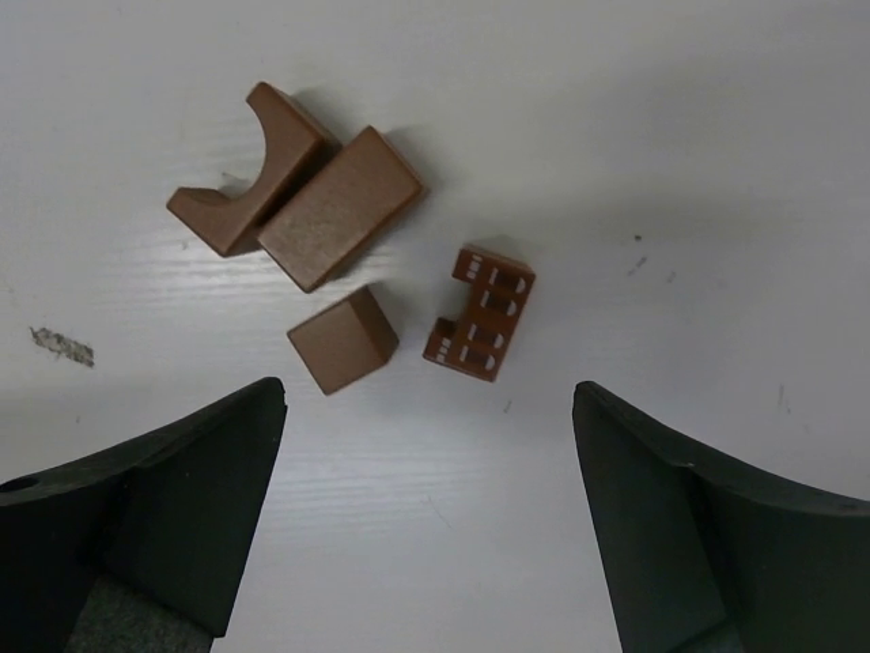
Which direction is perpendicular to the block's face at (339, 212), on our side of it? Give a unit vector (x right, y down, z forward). [-0.07, 0.25, -0.97]
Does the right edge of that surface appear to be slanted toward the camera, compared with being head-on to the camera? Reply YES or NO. YES
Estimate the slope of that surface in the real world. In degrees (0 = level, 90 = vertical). 1 degree
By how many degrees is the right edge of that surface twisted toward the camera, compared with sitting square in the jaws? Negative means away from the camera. 3
